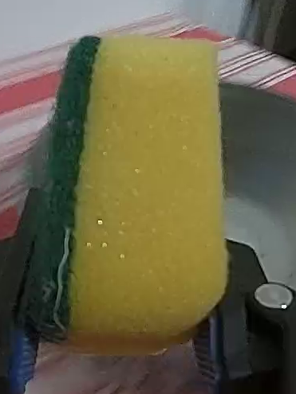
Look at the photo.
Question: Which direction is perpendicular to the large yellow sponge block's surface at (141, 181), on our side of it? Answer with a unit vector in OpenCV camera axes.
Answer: x=0.12, y=-0.25, z=-0.96

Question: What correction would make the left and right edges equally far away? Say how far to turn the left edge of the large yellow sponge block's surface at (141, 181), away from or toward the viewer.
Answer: turn it 6° away from the viewer

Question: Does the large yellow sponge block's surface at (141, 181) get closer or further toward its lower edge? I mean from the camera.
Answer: closer

